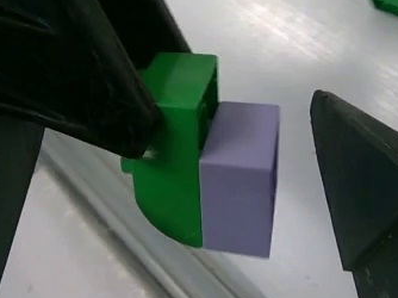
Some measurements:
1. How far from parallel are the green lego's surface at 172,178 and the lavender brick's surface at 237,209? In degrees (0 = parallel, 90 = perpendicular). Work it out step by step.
Normal (right, down, forward): x=-0.33, y=0.55, z=-0.77
Other normal: x=-0.25, y=0.63, z=-0.73
Result: 7 deg.
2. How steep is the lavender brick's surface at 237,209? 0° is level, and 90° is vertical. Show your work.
Normal (right, down, forward): x=-0.25, y=0.63, z=-0.73
Up: x=-0.45, y=-0.03, z=-0.89
Result: 41 deg.
